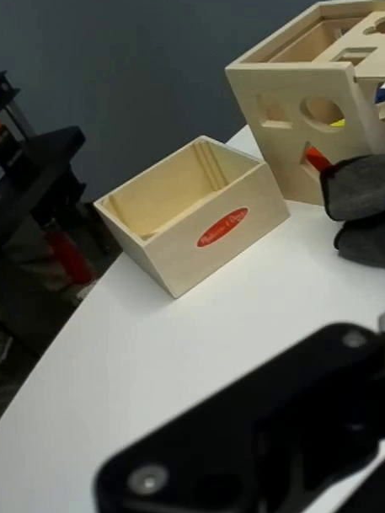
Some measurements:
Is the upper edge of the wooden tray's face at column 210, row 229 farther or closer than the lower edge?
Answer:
closer
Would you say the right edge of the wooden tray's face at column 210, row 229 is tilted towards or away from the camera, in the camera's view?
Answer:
away
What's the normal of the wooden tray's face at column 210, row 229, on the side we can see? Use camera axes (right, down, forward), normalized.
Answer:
x=0.39, y=0.28, z=-0.88
